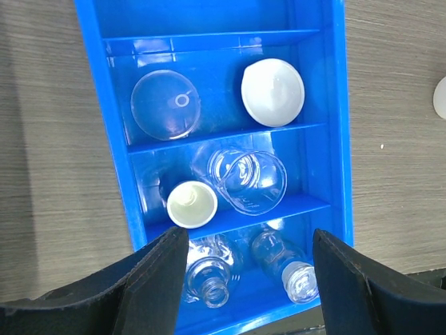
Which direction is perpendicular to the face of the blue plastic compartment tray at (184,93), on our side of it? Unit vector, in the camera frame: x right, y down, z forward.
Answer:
x=0.25, y=0.12, z=-0.96
